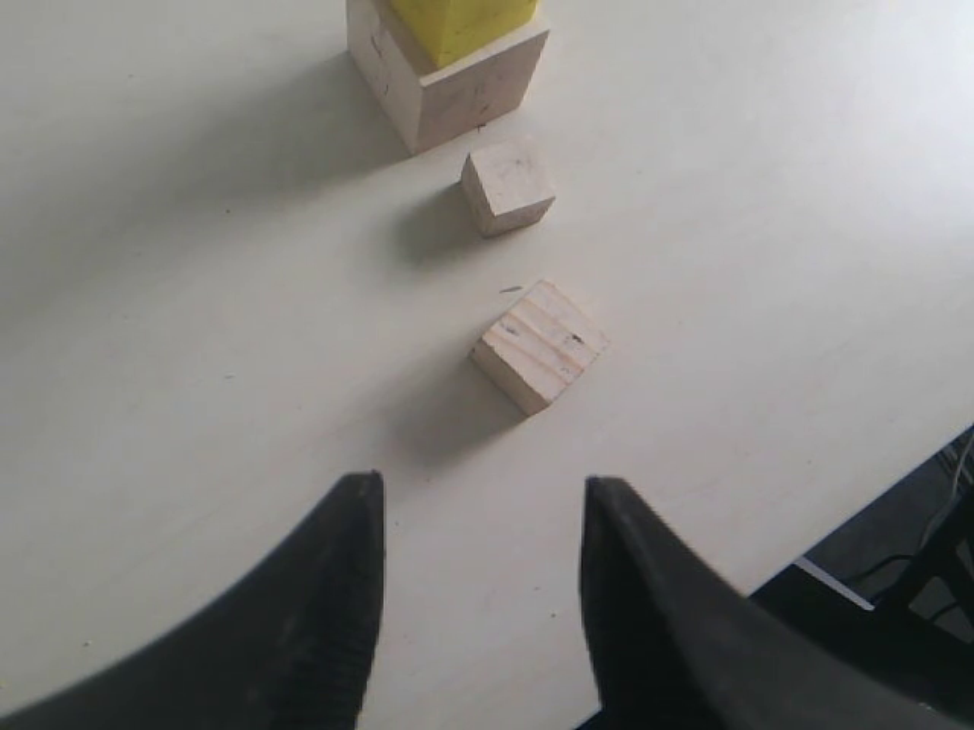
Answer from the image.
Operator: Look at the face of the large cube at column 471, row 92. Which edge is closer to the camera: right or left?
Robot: The left edge.
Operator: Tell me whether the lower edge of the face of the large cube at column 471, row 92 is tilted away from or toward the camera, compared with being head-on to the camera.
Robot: Away from the camera.
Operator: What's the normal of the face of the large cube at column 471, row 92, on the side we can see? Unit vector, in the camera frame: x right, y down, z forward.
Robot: x=0.51, y=0.86, z=-0.08
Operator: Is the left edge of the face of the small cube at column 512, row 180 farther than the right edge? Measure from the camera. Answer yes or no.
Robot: No.
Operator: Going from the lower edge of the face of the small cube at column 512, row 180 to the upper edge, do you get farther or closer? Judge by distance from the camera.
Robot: Farther.
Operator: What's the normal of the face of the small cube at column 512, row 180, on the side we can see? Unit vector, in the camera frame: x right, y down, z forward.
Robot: x=0.15, y=-0.18, z=-0.97
